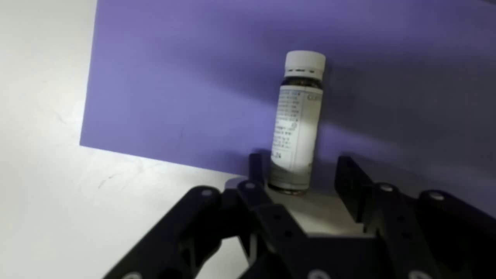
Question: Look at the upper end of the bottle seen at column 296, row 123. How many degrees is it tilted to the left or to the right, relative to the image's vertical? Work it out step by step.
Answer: Ends: upper column 307, row 50; lower column 286, row 193
Result: 8 deg right.

